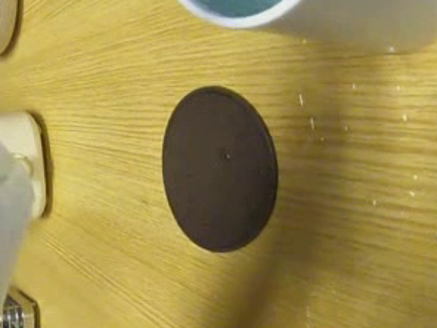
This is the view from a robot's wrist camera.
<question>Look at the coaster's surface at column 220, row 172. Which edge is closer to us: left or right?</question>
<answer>The right edge</answer>
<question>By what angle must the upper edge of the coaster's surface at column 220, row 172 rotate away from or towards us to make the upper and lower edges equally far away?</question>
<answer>Turn it away from us by 6°</answer>
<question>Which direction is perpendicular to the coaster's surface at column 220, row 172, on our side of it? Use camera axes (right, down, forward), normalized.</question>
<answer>x=-0.71, y=0.07, z=-0.70</answer>
